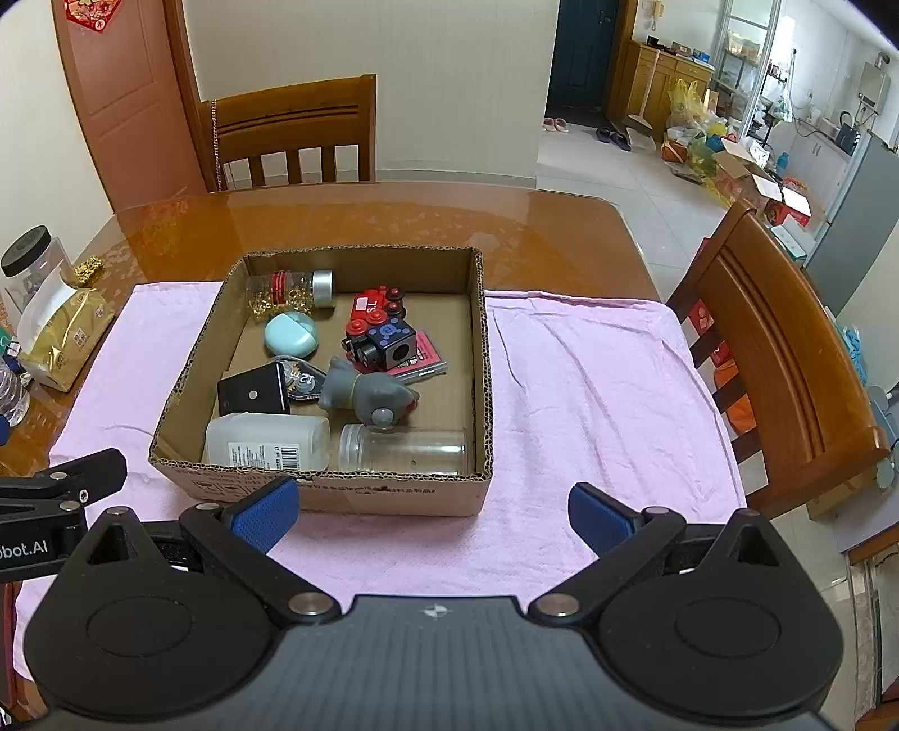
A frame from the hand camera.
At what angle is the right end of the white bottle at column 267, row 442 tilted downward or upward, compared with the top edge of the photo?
5 deg down
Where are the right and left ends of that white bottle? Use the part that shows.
column 329, row 447 and column 206, row 437
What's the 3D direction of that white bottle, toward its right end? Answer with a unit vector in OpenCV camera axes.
(0.99, 0.05, 0.10)
